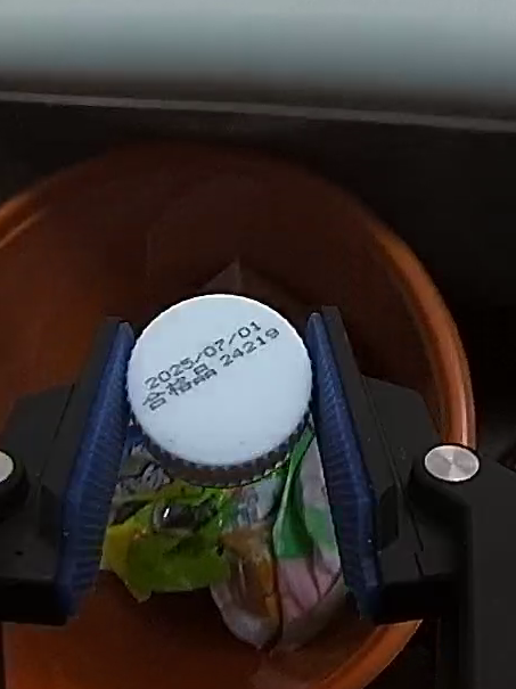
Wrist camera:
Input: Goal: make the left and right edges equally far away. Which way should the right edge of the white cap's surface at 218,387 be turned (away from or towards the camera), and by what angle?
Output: Turn it 2° towards the camera.
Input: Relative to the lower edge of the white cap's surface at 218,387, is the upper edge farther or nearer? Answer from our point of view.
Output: Farther.
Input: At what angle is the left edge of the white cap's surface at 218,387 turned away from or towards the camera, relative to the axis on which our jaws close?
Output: 2° towards.
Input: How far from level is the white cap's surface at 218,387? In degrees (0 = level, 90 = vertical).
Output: 18°.
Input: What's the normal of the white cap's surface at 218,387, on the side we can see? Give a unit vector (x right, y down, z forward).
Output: x=0.08, y=-0.38, z=-0.92
